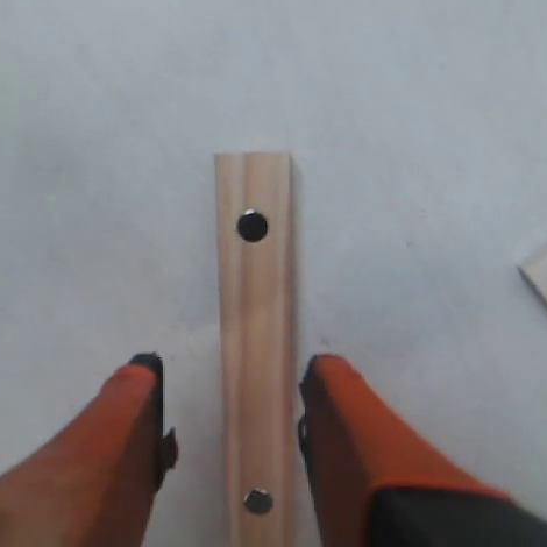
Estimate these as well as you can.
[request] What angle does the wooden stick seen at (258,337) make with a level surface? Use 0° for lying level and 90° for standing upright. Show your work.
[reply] Ends: lower (264,546); upper (253,153)
Axis, upper to lower (right, down, forward): [0.02, 0.97, 0.23]
Up: [0.01, 0.26, -0.97]
Result: 2°
